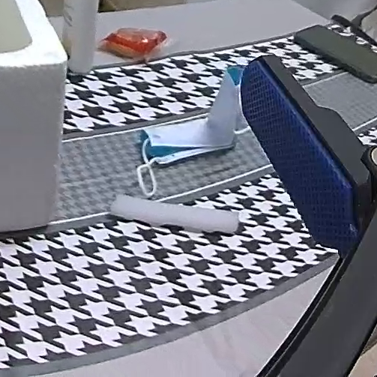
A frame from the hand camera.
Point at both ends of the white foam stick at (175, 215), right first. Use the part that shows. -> (239, 223) and (111, 204)
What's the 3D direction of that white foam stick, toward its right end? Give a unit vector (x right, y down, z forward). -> (0.98, 0.17, 0.09)
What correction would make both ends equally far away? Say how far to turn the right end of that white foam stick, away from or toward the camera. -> turn it 5° toward the camera
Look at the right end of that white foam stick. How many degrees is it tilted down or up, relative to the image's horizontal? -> 8° down
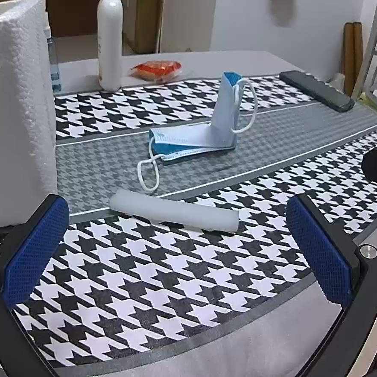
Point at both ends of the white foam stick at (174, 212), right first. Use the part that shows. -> (238, 223) and (110, 197)
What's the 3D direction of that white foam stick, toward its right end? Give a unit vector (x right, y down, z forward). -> (0.98, 0.19, -0.01)
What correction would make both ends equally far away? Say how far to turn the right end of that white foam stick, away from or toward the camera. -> turn it 3° away from the camera
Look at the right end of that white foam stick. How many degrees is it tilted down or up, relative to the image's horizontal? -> 11° down
